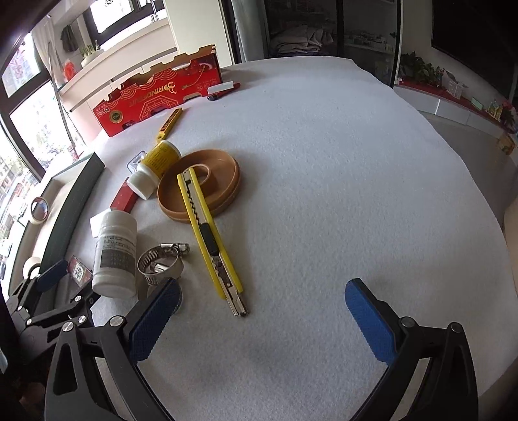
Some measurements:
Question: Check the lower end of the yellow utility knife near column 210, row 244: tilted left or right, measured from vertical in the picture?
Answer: right

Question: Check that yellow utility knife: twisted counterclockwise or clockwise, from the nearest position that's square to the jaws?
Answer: counterclockwise

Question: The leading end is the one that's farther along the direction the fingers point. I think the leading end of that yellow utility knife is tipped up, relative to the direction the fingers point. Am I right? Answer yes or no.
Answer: yes

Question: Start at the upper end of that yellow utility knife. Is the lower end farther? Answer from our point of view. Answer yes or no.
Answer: no

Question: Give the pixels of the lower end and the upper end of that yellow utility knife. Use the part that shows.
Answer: column 242, row 316 and column 184, row 169

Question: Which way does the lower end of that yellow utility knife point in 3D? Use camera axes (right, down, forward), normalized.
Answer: x=0.43, y=0.83, z=-0.36

